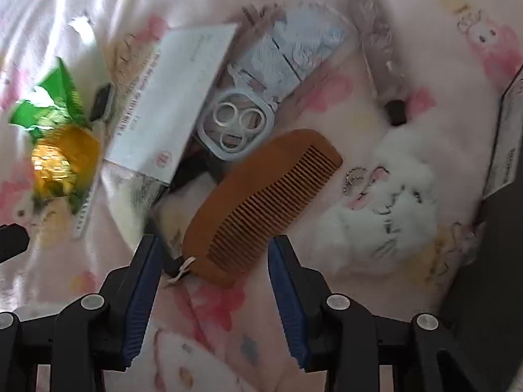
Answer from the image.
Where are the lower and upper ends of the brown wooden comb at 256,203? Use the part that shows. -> 191,271 and 319,133
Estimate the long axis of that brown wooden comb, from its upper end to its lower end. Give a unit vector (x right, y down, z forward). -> (-0.66, 0.72, -0.23)
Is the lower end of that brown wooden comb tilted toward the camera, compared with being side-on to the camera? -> yep
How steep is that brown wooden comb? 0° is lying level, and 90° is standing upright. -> 8 degrees
